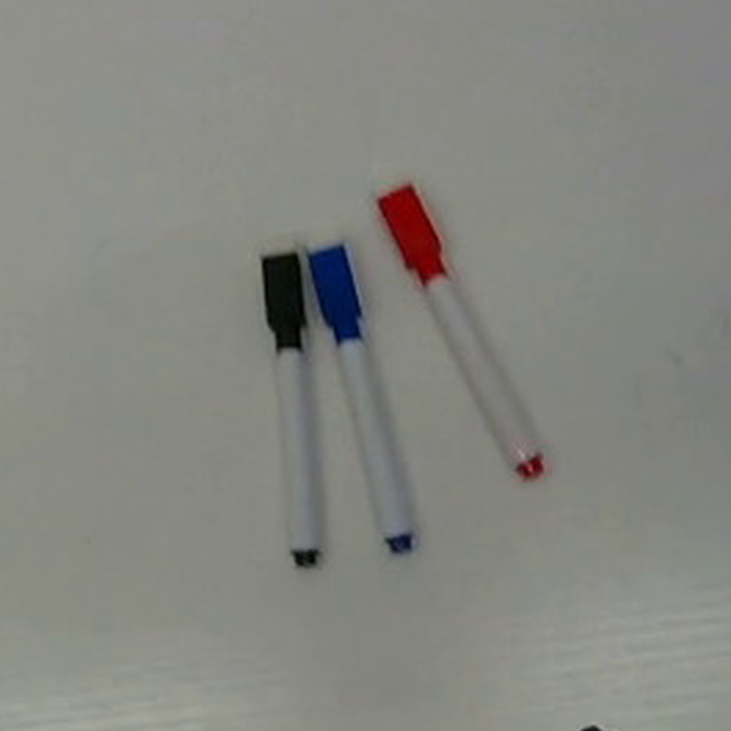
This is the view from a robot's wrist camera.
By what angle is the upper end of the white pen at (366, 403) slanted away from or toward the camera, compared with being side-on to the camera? 16° away from the camera
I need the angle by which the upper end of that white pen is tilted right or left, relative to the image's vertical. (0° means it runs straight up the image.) 14° left
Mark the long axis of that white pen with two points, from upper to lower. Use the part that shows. (326, 247) and (405, 553)
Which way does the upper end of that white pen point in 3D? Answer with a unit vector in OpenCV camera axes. (-0.25, -0.92, 0.30)
